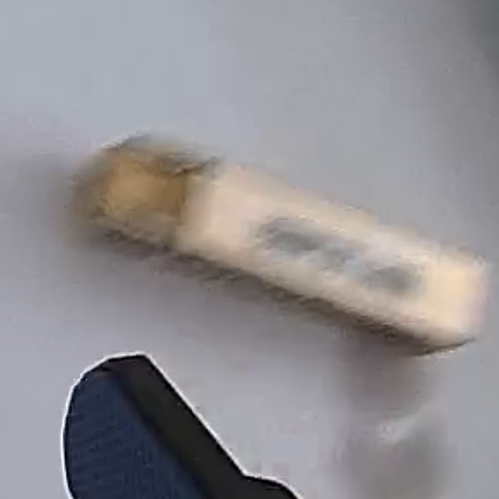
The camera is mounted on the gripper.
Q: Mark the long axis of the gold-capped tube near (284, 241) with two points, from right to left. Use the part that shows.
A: (484, 316) and (80, 167)
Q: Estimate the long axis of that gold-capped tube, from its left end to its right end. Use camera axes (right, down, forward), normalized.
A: (0.89, 0.32, 0.33)
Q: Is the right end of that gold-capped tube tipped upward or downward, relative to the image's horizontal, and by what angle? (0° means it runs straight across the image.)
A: 20 degrees downward
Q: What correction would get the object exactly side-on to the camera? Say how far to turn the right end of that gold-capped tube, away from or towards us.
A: Turn it 22 degrees towards us
